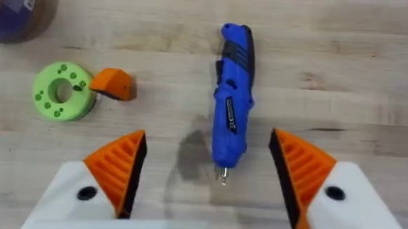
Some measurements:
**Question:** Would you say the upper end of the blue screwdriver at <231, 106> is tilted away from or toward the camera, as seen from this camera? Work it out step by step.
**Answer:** Ends: upper <242, 24>; lower <221, 184>
Axis, lower to upper (right, down, forward): [0.14, -0.98, 0.15]
Result: Away

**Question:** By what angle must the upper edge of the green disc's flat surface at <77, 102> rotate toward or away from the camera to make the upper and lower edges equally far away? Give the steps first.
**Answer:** Normal (right, down, forward): [-0.04, -0.11, -0.99]
Result: Turn it 9° toward the camera

